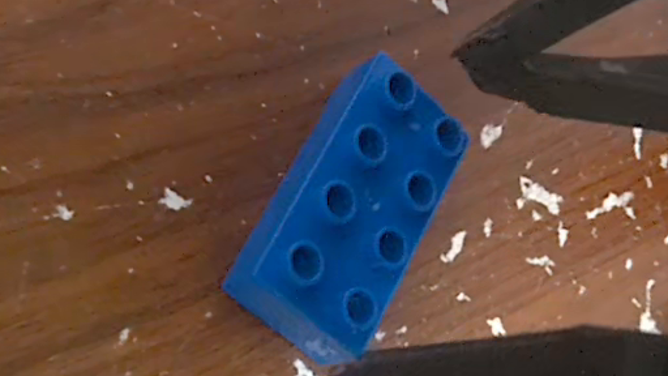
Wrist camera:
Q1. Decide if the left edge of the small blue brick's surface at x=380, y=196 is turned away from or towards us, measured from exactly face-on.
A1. towards

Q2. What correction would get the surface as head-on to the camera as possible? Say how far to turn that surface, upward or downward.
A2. turn it down by 11°

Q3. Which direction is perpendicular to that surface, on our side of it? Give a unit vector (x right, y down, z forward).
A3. [0.46, -0.17, -0.87]

